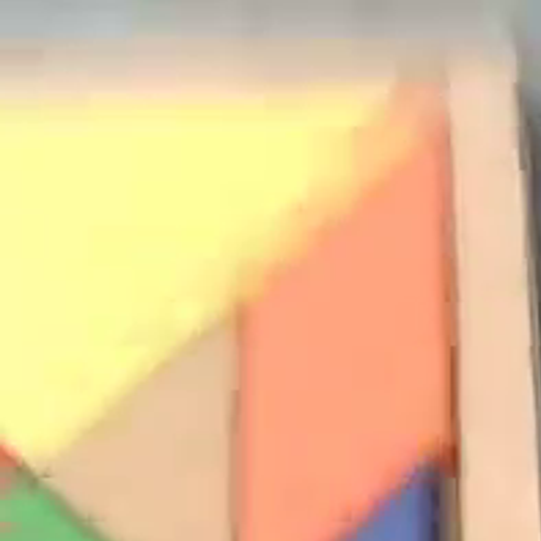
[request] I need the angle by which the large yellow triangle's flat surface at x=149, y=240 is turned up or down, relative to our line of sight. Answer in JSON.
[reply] {"direction": "up", "degrees": 35}
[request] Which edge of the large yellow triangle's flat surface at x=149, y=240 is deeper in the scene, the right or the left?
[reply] The left edge
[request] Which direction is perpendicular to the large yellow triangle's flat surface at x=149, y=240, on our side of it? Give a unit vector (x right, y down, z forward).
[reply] (-0.30, -0.53, -0.79)
